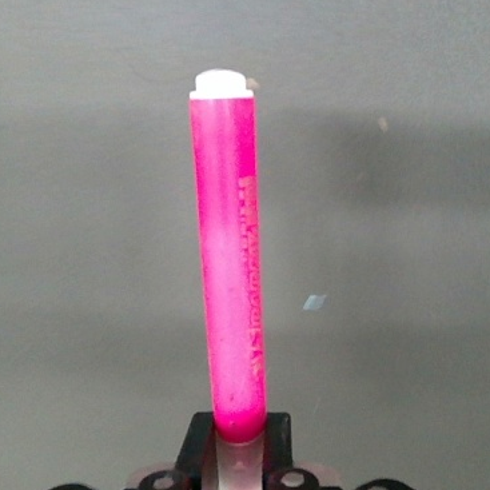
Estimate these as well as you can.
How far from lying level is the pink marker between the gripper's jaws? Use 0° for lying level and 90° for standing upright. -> 9 deg.
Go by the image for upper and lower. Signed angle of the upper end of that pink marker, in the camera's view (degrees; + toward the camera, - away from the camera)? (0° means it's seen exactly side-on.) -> 15
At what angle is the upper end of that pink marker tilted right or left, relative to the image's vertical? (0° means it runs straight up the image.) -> 4 deg left.
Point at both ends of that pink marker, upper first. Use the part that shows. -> 219,71 and 241,442
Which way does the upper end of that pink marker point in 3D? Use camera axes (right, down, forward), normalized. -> x=-0.05, y=-0.98, z=-0.20
